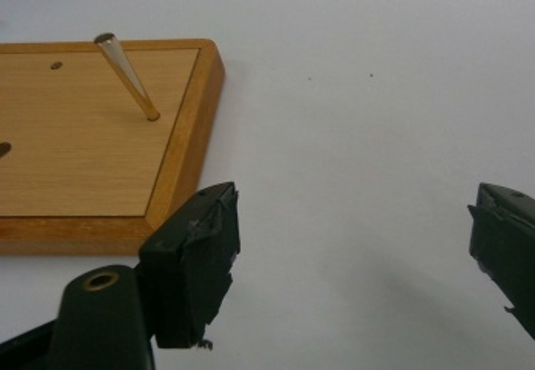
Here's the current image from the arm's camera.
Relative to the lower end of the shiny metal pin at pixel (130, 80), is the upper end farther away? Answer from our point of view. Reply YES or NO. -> NO
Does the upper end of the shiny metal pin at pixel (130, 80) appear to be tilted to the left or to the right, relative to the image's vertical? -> Left
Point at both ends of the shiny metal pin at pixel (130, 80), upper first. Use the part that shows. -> (102, 34) and (155, 120)
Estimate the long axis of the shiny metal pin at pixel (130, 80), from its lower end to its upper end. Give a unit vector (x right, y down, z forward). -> [-0.19, -0.59, -0.78]
